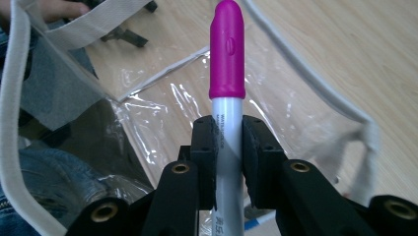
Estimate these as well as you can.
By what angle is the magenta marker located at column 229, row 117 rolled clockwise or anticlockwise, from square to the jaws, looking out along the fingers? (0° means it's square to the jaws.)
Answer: 1 deg anticlockwise
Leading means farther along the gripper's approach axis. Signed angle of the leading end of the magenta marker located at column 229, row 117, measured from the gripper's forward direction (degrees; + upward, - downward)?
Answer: 67
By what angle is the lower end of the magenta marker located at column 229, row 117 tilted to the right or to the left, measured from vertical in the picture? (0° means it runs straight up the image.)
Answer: 1 deg right
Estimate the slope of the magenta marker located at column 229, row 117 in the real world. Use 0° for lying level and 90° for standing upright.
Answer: 13 deg
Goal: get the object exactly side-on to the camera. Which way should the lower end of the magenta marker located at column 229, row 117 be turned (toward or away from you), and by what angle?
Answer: Turn it 7 deg away from me
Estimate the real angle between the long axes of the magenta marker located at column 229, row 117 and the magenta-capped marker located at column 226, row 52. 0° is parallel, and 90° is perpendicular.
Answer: 3 deg
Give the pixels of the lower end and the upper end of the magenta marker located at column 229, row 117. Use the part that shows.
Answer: column 230, row 235 and column 226, row 0
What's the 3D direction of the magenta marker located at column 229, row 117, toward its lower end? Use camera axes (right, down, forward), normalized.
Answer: (0.01, 1.00, -0.09)
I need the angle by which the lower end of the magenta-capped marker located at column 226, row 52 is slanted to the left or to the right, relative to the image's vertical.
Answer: 2 deg left
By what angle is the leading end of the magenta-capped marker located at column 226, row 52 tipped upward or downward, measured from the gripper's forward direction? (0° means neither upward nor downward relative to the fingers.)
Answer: 68 deg up
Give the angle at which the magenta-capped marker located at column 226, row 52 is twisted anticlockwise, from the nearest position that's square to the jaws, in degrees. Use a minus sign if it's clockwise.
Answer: -2
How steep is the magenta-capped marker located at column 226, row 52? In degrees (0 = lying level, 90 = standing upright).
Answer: 14 deg
